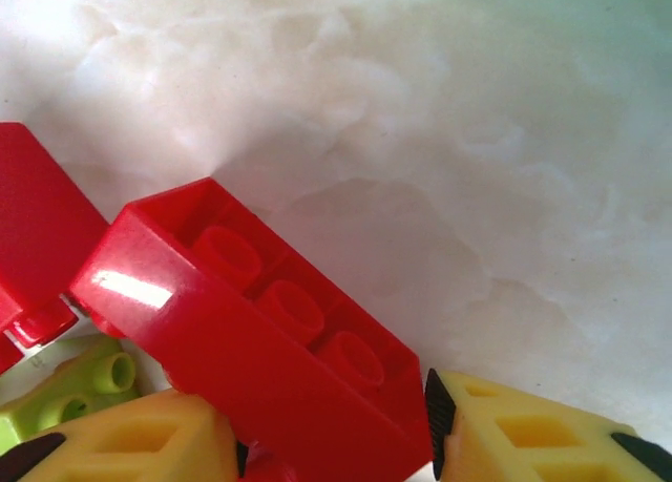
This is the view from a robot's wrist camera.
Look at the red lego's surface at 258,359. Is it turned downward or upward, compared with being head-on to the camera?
down
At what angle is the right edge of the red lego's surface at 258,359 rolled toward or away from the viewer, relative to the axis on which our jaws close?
1 deg toward
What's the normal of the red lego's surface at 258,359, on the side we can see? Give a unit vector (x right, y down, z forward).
(-0.02, 0.25, -0.97)
